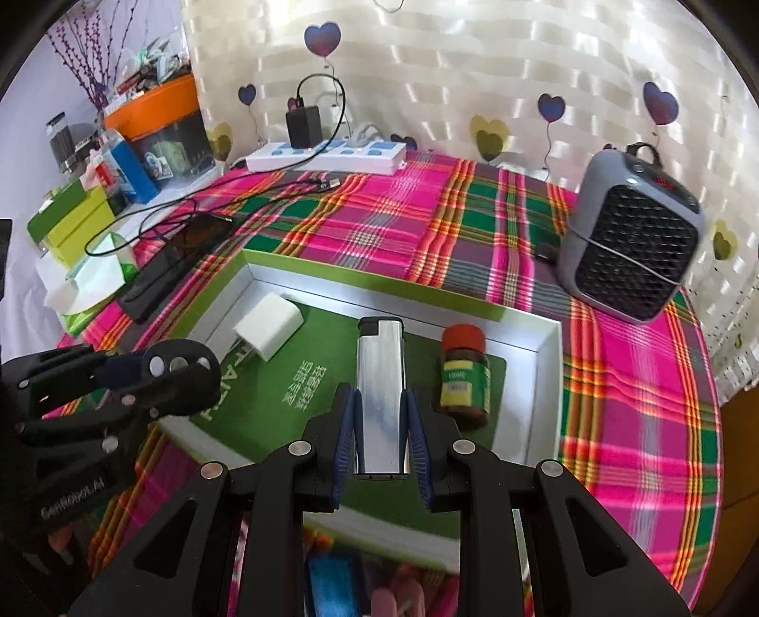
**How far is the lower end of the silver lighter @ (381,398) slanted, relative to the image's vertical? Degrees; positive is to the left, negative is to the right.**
-1

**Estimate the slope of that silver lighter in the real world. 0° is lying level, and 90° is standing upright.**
6°

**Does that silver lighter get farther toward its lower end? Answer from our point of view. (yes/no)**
no

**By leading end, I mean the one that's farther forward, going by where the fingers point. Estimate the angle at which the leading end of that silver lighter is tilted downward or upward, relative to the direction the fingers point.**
43° up

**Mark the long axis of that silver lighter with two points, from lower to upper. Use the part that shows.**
(383,479) and (380,316)

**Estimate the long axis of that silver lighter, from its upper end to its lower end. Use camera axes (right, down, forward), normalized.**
(0.02, 0.83, -0.56)

